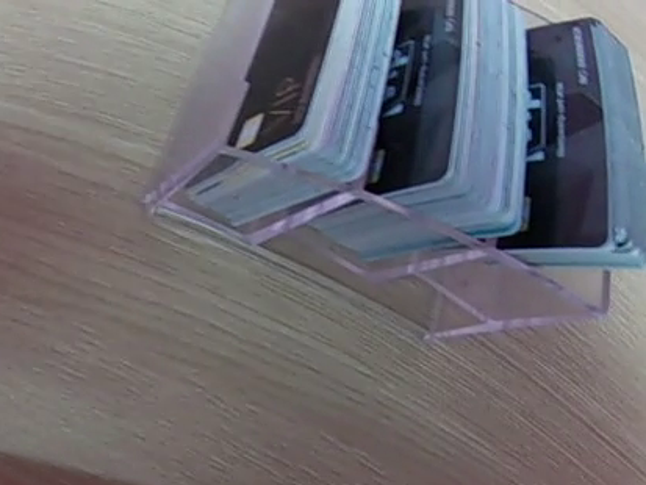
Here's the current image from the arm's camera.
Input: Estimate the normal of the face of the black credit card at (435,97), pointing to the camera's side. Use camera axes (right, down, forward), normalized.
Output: [-0.56, -0.49, -0.67]
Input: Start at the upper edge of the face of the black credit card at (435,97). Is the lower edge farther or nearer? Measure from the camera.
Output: nearer
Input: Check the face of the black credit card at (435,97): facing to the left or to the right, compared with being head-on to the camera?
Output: left
